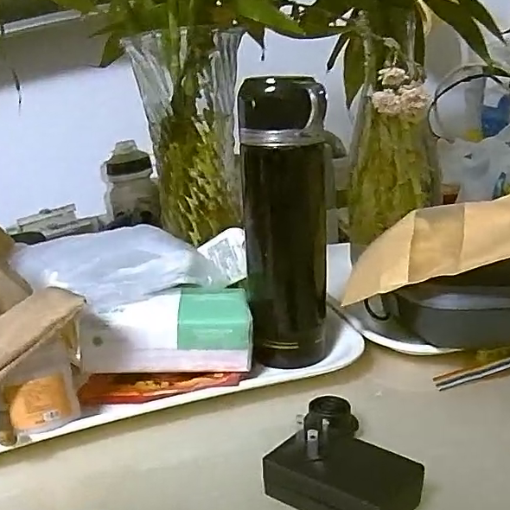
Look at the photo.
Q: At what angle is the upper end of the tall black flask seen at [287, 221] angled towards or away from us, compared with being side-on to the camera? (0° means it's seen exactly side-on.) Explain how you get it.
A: Ends: upper [281, 75]; lower [292, 370]
Axis, lower to upper (right, down, forward): x=-0.05, y=-0.96, z=-0.29
Result: towards by 15 degrees
